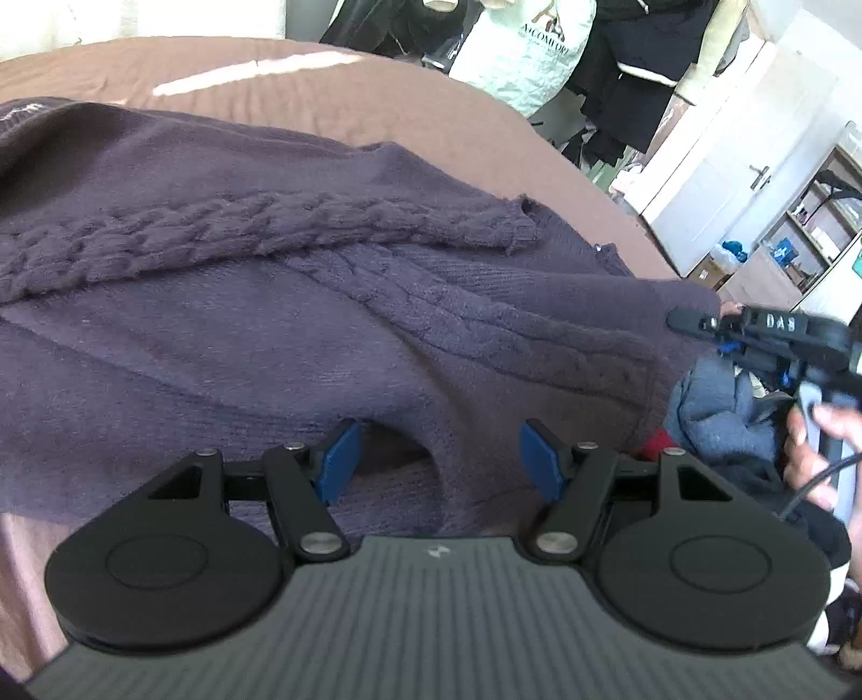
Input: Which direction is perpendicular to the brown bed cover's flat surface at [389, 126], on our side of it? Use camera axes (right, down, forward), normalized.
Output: x=0.39, y=-0.58, z=-0.72
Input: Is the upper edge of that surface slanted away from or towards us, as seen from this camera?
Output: away
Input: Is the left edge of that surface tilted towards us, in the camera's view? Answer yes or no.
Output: yes
